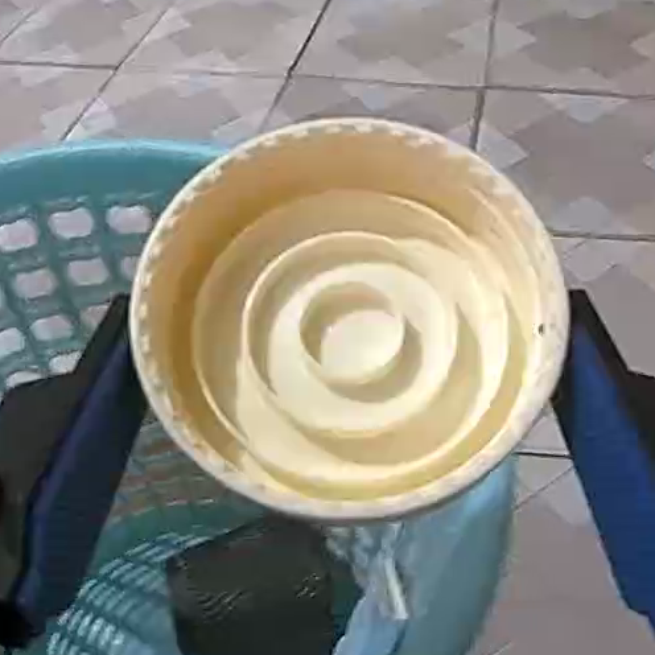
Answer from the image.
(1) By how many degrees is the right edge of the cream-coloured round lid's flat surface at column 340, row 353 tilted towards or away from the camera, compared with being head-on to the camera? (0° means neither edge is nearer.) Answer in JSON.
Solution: {"direction": "towards", "degrees": 4}
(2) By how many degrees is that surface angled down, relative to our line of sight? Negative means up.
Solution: -19
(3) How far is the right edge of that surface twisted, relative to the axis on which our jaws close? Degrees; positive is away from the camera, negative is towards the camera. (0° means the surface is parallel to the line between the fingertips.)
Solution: -4
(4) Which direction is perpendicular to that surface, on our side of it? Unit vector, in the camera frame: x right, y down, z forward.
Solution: [-0.08, -0.36, -0.93]
